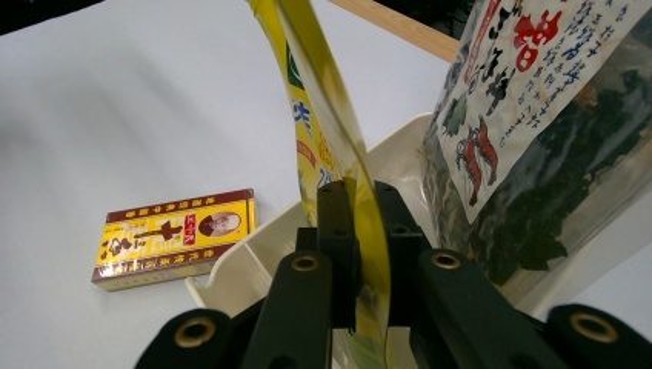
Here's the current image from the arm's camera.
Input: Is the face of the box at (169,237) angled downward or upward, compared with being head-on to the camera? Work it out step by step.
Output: Normal (right, down, forward): x=-0.06, y=-0.58, z=-0.81
Result: Up
